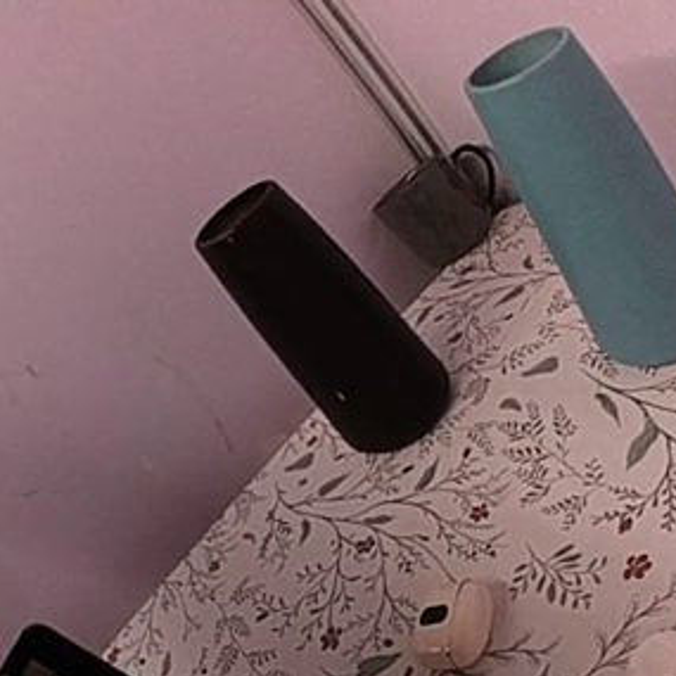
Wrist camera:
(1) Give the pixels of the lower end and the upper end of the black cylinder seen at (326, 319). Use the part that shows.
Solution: (423, 435) and (225, 205)
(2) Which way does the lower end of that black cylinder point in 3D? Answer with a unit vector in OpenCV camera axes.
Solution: (0.60, 0.71, 0.37)
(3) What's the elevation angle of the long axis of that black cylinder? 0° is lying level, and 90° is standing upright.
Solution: 88°.
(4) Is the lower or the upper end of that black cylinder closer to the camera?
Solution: Upper.
